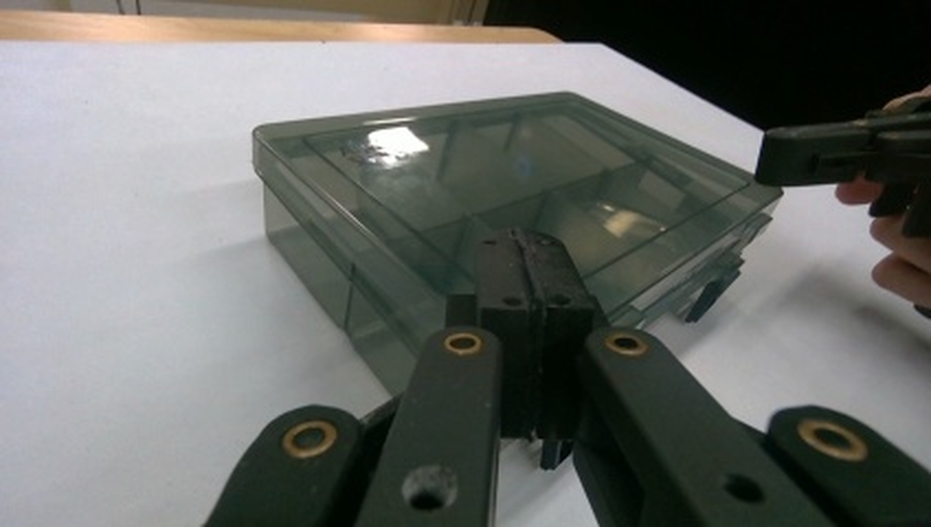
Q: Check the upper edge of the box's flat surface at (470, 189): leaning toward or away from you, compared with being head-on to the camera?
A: Away from me.
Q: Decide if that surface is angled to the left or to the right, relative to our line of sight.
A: To the right.
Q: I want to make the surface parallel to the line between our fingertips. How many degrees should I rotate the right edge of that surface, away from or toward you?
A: Turn it toward me by 15 degrees.
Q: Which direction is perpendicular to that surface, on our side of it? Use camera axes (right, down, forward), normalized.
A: (0.26, -0.74, -0.62)
